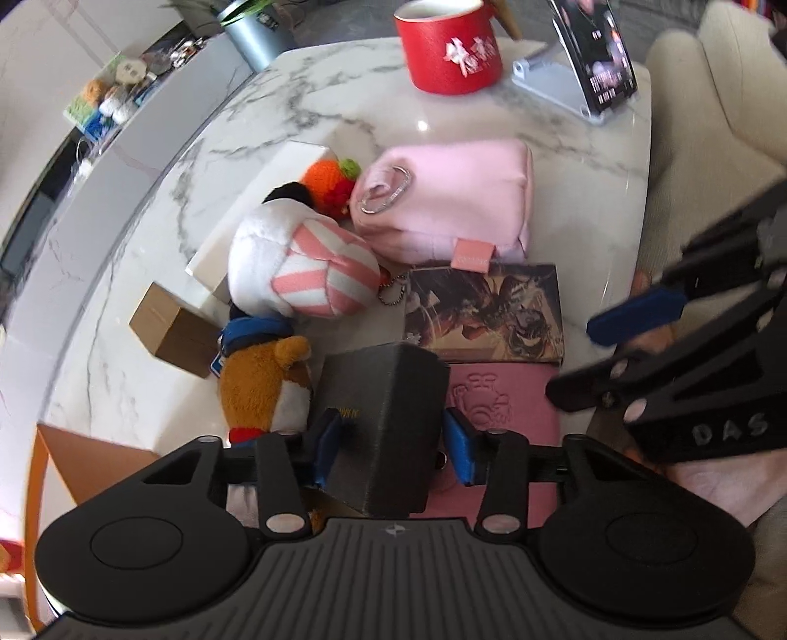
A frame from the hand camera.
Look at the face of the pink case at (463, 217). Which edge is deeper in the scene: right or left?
The left edge.

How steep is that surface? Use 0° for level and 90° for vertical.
5 degrees.

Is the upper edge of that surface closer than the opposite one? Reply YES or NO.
NO

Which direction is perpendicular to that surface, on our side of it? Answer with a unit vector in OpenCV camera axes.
(-0.37, -0.36, -0.86)

